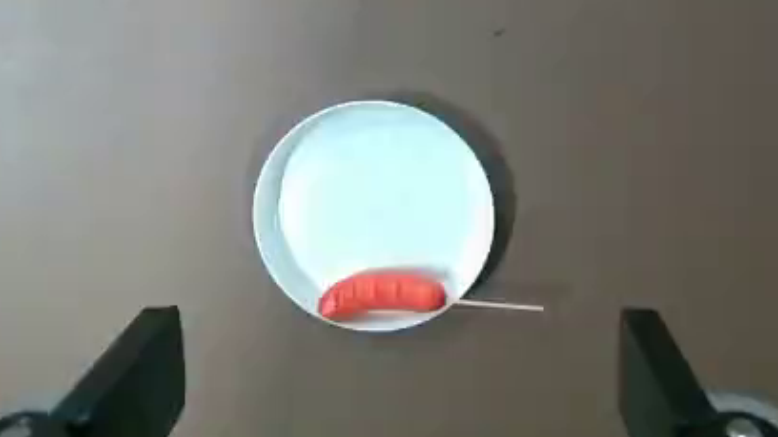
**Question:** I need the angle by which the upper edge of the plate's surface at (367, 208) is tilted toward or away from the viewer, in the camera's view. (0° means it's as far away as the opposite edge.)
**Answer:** 20° toward.

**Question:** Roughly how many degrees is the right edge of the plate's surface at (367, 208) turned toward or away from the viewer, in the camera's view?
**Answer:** 8° toward.

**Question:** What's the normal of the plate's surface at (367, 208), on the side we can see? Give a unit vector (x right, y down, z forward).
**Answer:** [-0.10, 0.35, -0.93]

